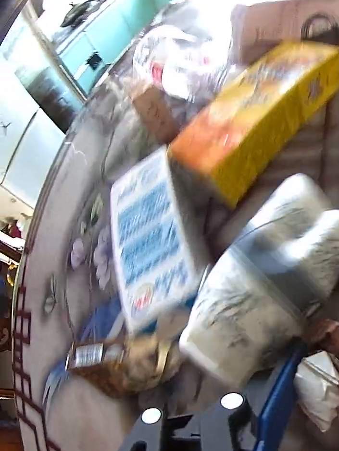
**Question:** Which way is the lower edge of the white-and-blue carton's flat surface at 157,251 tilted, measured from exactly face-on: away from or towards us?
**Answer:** towards us

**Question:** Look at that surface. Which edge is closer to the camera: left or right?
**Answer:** the right edge

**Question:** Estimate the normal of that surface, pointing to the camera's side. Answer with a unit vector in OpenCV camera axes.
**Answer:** (-0.58, -0.44, -0.69)

